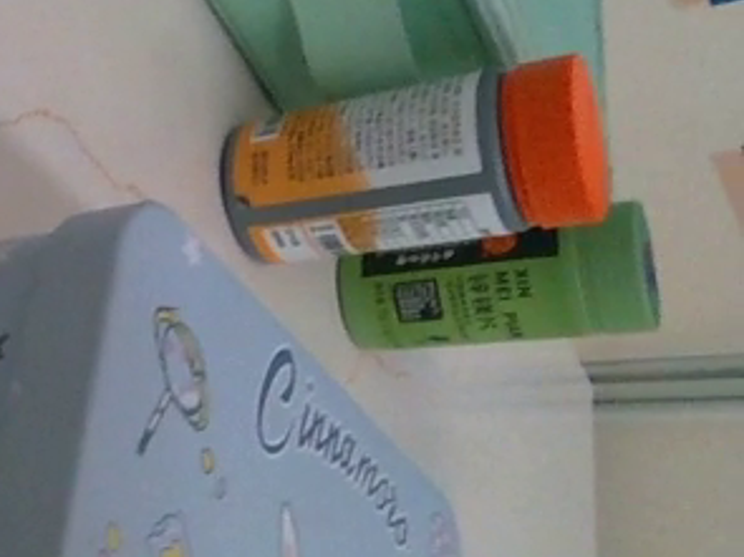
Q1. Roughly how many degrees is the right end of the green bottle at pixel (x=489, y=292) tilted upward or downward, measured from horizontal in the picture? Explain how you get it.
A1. Ends: right (x=657, y=271); left (x=341, y=311)
Result: up by 7 degrees

